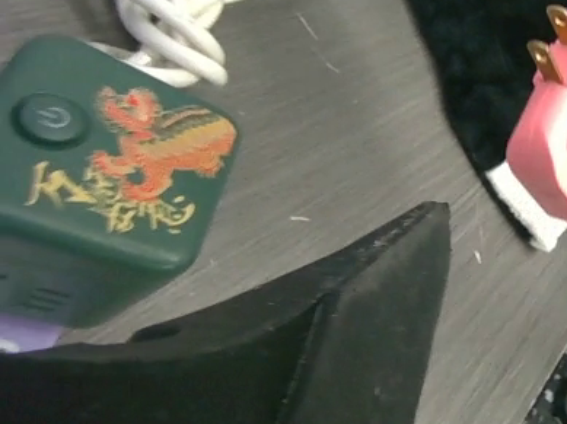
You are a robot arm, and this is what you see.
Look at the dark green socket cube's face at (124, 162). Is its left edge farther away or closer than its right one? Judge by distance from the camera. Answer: closer
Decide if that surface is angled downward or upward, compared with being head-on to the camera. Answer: up
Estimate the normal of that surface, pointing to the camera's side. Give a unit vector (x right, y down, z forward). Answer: (0.49, -0.35, -0.80)
